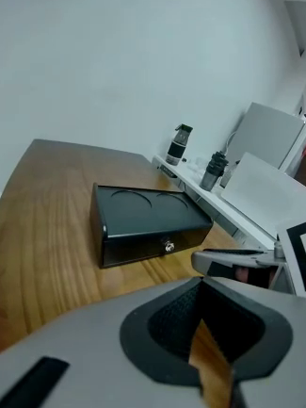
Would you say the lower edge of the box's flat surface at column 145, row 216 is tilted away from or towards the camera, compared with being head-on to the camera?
Towards.
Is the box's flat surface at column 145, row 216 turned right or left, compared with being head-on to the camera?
Right.
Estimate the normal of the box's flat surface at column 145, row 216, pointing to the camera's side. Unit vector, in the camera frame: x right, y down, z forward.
[0.32, -0.79, -0.52]
